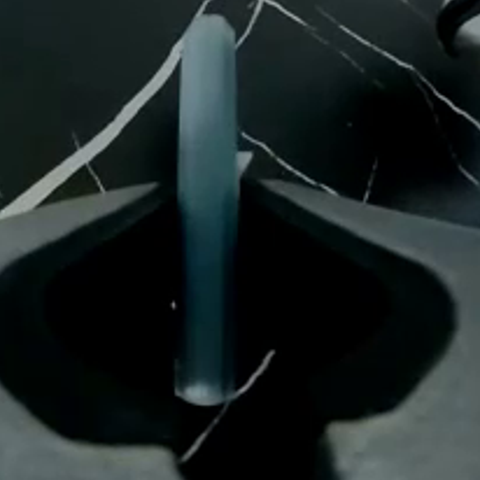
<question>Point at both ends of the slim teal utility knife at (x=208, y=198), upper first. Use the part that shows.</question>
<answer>(x=210, y=15) and (x=206, y=406)</answer>
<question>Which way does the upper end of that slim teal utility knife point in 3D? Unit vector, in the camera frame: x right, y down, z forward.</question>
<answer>x=0.01, y=-0.95, z=-0.32</answer>
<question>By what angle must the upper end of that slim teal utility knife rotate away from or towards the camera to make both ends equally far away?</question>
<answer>turn it 16° away from the camera</answer>
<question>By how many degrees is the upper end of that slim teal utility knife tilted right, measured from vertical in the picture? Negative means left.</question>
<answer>1</answer>
